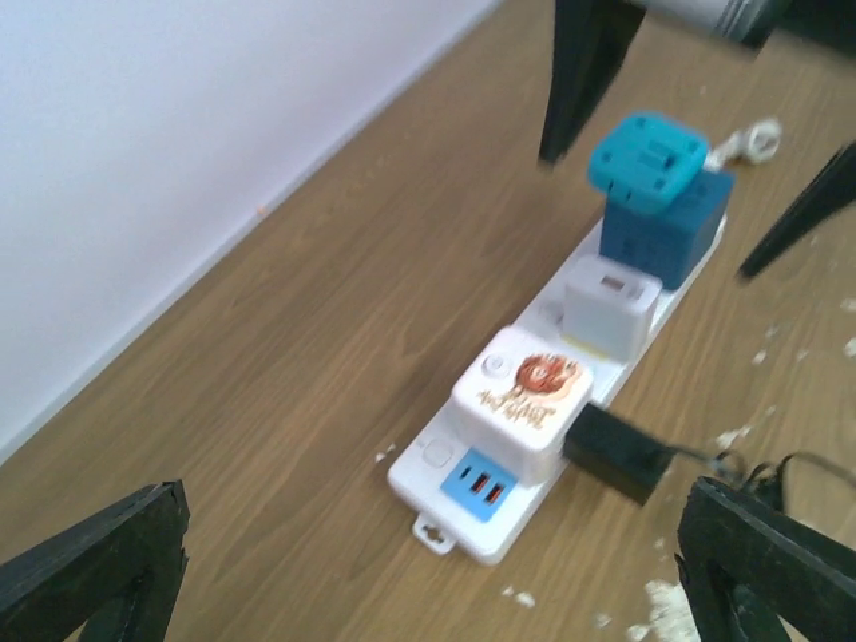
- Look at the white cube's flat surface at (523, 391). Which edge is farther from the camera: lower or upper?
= Upper
